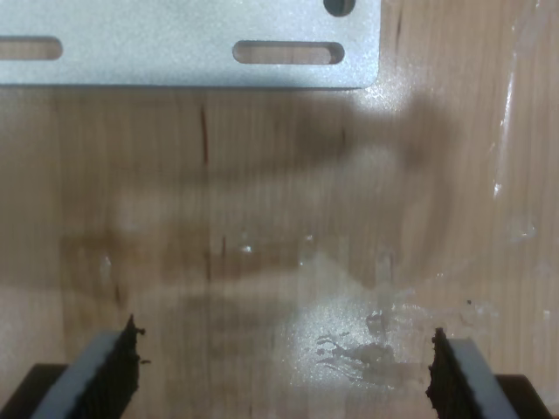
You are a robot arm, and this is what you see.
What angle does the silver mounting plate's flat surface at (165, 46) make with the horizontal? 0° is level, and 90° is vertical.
1 degree.
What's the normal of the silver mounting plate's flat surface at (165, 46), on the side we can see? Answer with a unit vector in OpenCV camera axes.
(0.11, 0.19, -0.98)
